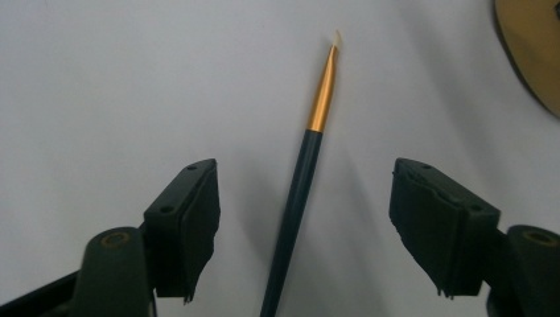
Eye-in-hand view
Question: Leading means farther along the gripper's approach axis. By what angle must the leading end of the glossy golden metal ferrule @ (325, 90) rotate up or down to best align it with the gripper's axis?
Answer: Turn it 67° down

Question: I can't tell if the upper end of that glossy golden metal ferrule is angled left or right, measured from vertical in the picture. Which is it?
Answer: Right

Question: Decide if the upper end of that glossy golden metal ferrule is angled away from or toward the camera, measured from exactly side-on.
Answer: Away from the camera

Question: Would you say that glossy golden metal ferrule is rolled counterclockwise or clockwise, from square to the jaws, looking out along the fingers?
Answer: Clockwise

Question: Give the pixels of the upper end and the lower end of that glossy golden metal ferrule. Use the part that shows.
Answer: (335, 45) and (315, 131)

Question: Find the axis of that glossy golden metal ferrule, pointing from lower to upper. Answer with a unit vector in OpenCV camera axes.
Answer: [0.23, -0.97, 0.09]

